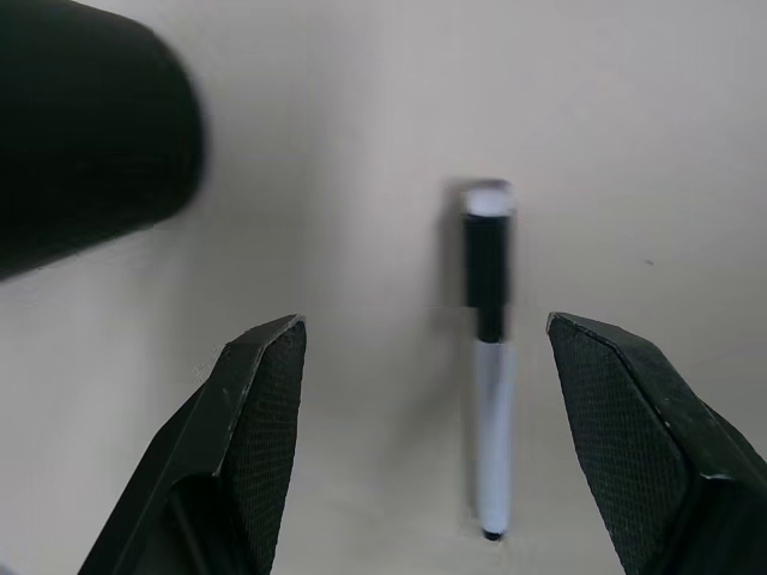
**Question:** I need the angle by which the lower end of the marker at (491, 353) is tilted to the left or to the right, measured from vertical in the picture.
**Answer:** Right by 2 degrees

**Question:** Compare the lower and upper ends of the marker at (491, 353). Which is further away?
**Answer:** Lower

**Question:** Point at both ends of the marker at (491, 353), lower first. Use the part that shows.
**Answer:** (498, 541) and (483, 181)

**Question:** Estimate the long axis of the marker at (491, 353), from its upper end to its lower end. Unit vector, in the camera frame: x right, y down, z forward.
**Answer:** [0.13, 0.91, 0.40]

